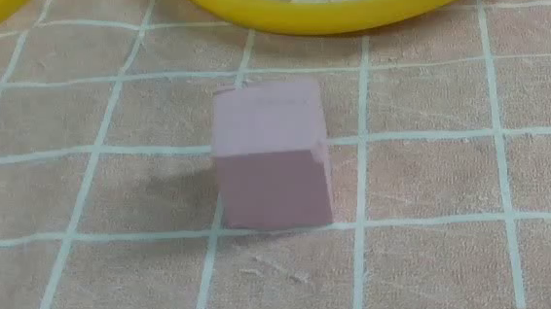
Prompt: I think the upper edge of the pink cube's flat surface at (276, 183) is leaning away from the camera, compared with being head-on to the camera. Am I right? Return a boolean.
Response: False

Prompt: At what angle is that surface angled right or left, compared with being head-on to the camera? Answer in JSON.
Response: {"direction": "left", "degrees": 3}

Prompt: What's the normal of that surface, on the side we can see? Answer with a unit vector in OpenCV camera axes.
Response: (-0.04, 0.70, -0.72)

